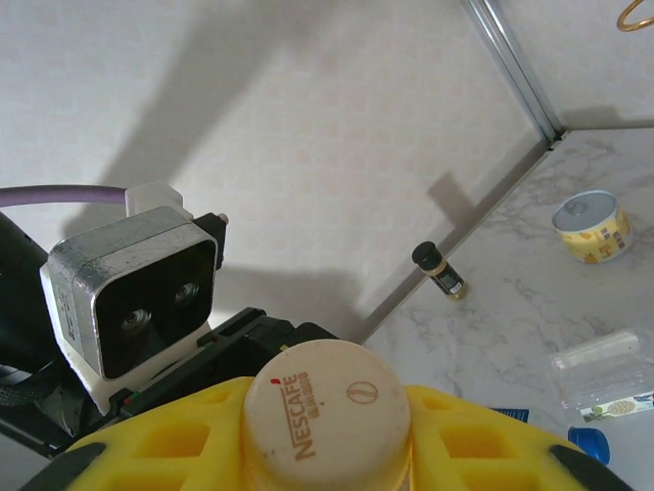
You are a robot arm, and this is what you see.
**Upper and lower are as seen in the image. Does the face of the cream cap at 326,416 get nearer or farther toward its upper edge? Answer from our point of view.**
farther

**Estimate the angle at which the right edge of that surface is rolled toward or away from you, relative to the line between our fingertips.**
away by 1 degree

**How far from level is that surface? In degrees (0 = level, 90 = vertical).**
41 degrees

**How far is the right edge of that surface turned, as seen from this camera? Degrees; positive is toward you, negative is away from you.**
0

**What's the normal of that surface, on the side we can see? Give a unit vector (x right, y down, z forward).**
(0.01, -0.83, -0.56)

